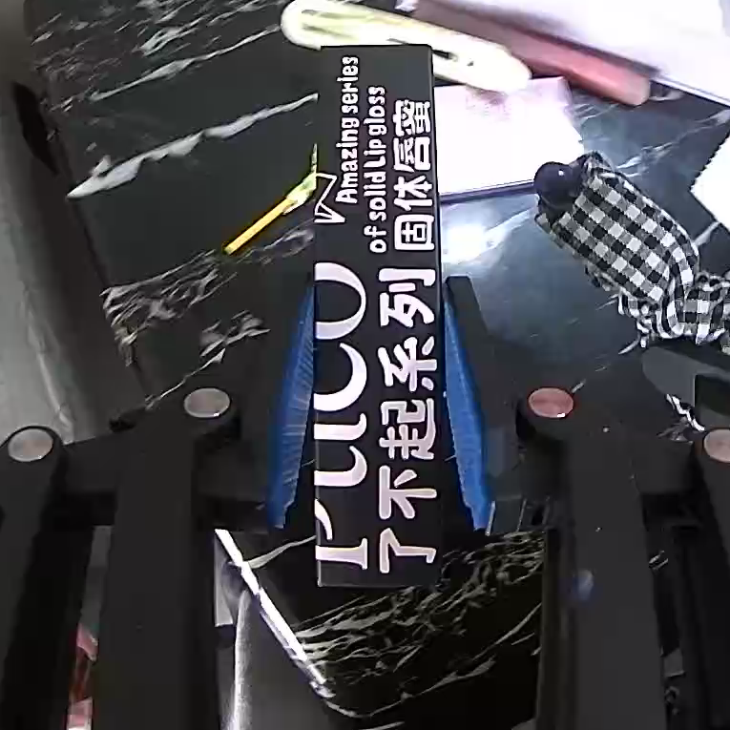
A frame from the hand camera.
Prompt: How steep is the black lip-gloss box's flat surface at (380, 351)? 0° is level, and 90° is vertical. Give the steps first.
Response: Normal (right, down, forward): x=0.00, y=0.07, z=-1.00
Up: x=0.09, y=0.05, z=-0.99
Result: 6°.

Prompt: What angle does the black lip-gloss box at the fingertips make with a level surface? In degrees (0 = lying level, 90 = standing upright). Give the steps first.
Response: Ends: lower (375, 586); upper (377, 45)
Axis, upper to lower (right, down, forward): x=-0.01, y=1.00, z=0.07
Up: x=0.09, y=0.05, z=-0.99
Result: 1°.

